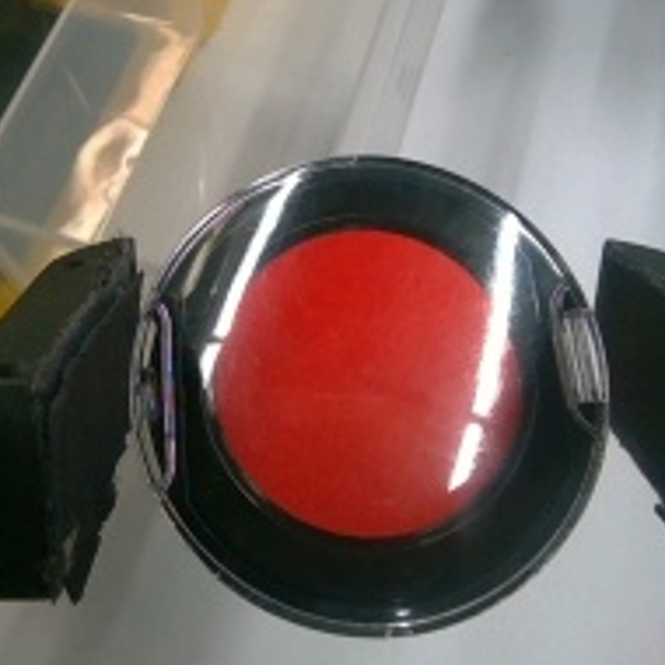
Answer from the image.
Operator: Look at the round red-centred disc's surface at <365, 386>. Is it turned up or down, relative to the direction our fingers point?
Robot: up
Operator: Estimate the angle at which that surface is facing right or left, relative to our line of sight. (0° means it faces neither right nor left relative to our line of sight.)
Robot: right by 5°
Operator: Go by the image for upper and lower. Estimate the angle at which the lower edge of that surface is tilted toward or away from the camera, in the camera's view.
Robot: toward the camera by 6°
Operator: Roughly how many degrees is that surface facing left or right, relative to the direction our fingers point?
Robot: right by 1°
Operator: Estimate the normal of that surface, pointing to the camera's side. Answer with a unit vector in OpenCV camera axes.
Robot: x=0.05, y=-0.18, z=-0.98
